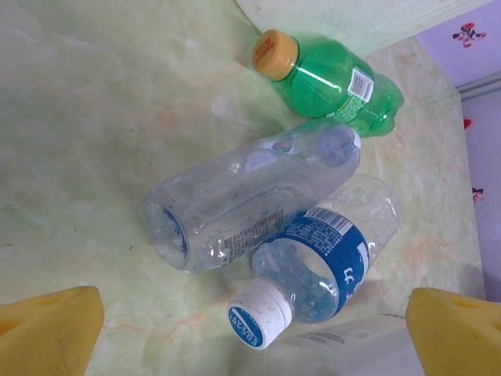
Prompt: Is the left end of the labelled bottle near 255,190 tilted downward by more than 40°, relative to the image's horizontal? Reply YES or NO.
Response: NO

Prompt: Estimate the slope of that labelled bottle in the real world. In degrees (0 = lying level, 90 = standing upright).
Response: 1°

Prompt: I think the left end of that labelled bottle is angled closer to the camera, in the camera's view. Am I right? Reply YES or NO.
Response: YES

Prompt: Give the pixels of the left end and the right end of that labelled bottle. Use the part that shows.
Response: 155,250 and 355,131

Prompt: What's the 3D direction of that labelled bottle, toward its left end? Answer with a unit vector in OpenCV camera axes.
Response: x=-0.66, y=0.38, z=-0.64

